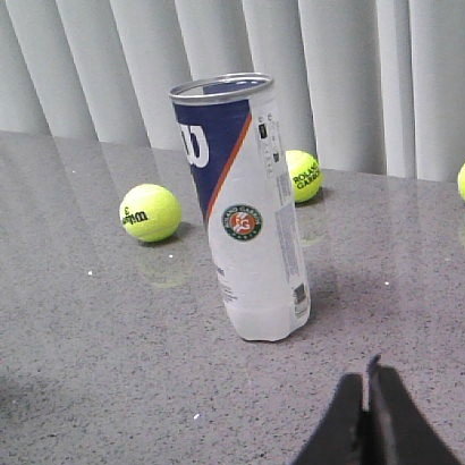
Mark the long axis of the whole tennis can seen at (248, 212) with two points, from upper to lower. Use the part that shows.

(217, 76) and (276, 339)

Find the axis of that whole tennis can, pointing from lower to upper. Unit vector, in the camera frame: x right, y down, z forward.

x=-0.20, y=-0.86, z=-0.48

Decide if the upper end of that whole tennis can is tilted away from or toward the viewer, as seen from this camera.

Toward the viewer.

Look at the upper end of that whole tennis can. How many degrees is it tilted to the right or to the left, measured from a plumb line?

To the left by 1°.

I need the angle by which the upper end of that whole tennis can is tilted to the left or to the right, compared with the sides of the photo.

To the left by 13°.

